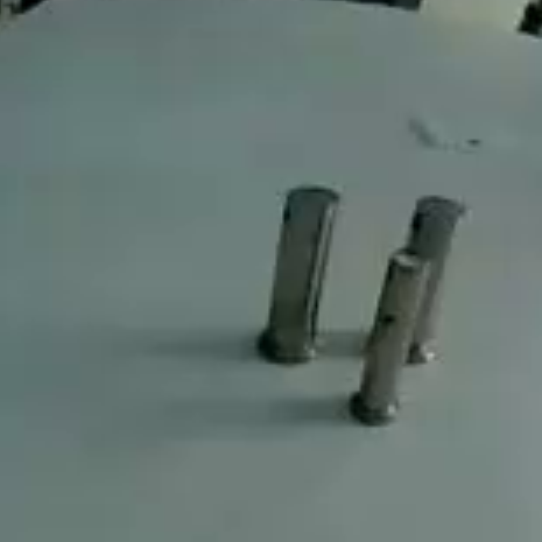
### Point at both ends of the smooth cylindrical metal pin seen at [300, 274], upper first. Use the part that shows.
[317, 186] and [286, 363]

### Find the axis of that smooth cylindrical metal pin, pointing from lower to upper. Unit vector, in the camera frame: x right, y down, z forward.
x=0.11, y=-0.92, z=-0.38

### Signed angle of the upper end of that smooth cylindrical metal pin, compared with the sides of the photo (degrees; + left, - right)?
-10

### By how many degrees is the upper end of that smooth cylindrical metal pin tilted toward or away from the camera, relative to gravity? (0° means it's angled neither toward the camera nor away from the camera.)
Away by 5°

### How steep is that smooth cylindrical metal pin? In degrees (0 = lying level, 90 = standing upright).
85°

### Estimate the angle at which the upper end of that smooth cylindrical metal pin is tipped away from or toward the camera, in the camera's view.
Toward by 22°

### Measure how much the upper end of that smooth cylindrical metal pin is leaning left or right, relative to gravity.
Right by 1°

